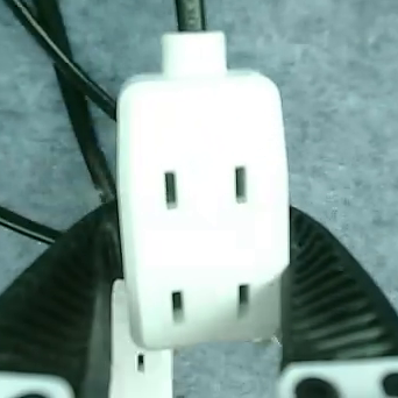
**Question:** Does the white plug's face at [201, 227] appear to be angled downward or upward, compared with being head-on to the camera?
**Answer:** Downward

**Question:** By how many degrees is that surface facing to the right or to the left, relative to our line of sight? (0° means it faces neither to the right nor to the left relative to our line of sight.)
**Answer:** 5° to the right

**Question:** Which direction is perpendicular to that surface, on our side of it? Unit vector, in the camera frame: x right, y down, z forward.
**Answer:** [0.08, 0.31, -0.95]

